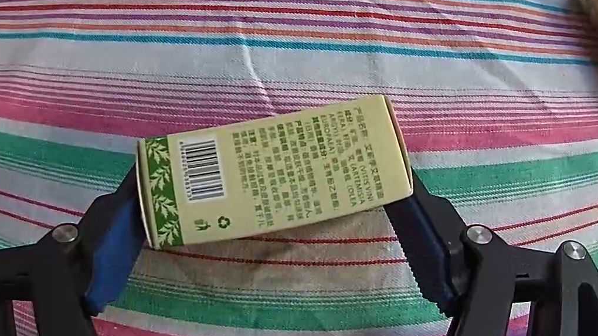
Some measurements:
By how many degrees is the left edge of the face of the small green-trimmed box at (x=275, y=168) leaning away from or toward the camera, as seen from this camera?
0°
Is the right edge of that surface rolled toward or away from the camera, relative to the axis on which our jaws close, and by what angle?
0°
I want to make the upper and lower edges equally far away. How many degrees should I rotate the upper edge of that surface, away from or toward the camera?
Turn it 6° toward the camera
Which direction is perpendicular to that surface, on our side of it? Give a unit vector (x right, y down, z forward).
(0.07, -0.11, -0.99)
